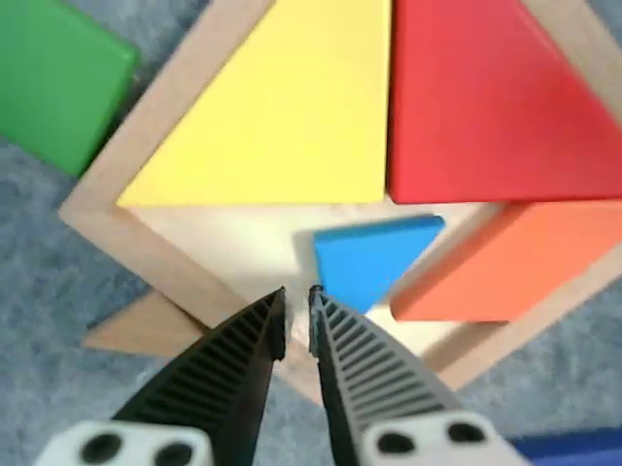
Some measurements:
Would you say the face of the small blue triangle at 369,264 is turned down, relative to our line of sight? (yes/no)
Yes.
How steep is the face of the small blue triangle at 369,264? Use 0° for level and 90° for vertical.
2 deg.
